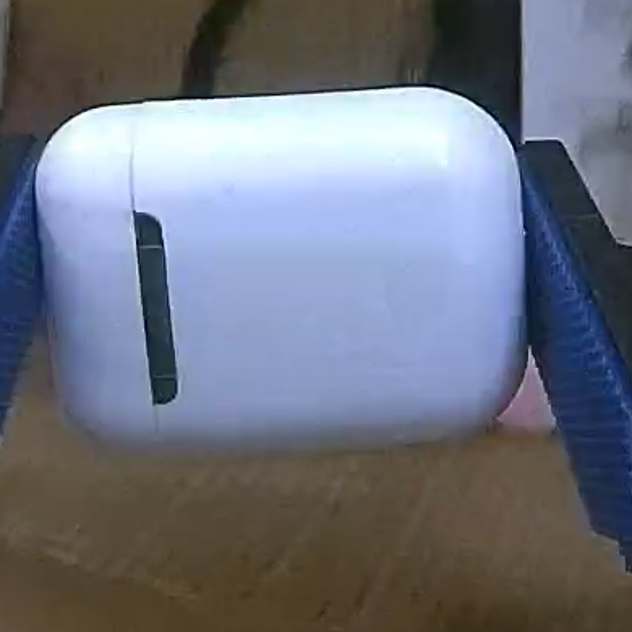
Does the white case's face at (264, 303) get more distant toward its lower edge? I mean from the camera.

Yes.

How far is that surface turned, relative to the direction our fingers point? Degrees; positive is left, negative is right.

4

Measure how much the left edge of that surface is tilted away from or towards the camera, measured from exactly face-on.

Away by 5 deg.

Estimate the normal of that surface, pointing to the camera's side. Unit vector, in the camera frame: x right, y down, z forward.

(-0.04, 0.28, -0.96)

